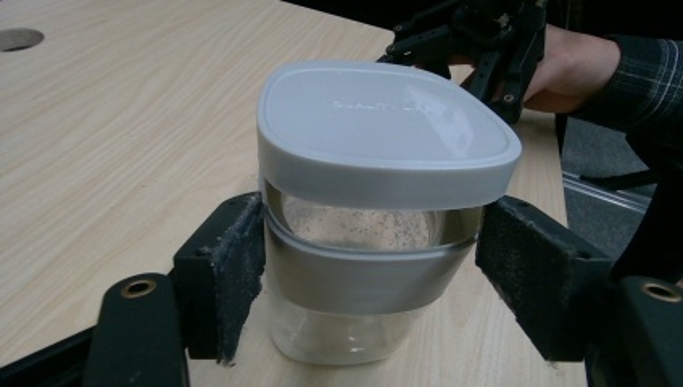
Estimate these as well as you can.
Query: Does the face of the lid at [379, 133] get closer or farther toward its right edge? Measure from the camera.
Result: farther
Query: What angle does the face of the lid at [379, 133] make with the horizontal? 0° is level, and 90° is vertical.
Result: 7°
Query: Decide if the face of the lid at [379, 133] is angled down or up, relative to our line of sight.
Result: up
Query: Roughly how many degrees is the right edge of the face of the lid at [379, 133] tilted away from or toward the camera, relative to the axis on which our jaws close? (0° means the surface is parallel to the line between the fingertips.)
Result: 6° away
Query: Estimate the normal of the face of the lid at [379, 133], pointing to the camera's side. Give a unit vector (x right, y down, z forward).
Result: x=0.10, y=-0.75, z=-0.66
